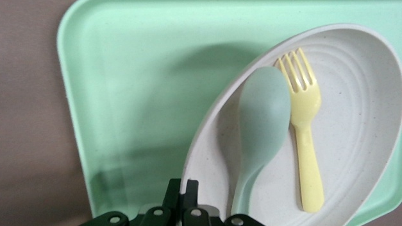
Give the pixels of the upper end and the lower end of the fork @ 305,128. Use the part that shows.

297,48 and 313,212

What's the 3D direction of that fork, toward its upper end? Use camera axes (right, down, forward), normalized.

x=-0.26, y=-0.85, z=-0.45

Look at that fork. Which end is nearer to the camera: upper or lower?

Upper

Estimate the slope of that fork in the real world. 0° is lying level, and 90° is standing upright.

7°

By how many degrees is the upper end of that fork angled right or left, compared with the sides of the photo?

Left by 5°

